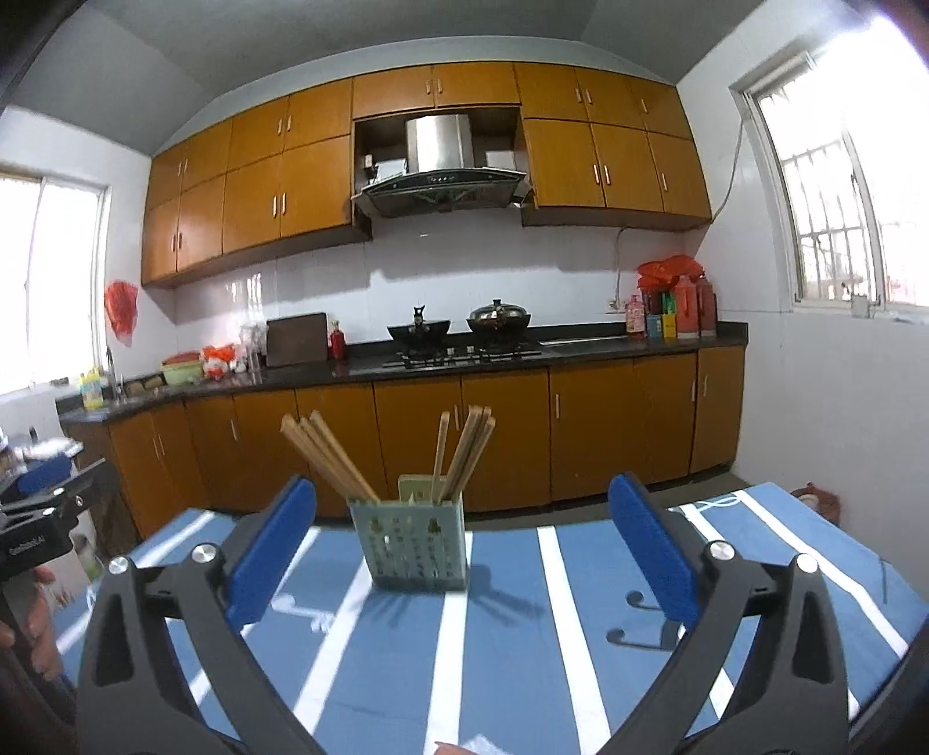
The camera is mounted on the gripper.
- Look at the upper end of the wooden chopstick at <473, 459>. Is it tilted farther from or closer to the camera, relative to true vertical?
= Closer
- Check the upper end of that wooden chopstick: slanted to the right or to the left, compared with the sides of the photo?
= Right
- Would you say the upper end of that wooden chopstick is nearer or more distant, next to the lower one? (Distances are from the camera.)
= Nearer
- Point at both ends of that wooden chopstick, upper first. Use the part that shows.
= <493, 417> and <453, 500>
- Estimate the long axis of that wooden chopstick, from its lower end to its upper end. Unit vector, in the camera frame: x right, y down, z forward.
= (0.30, -0.80, -0.52)
